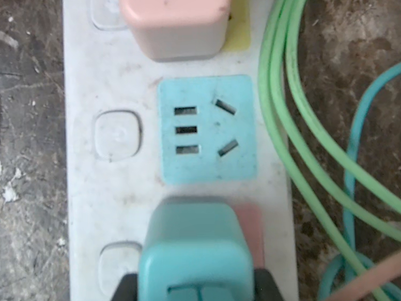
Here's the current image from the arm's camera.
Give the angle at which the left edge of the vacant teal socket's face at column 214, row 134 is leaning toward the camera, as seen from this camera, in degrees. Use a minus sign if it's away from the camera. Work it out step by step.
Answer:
Normal (right, down, forward): (0.04, 0.09, -1.00)
Result: 4
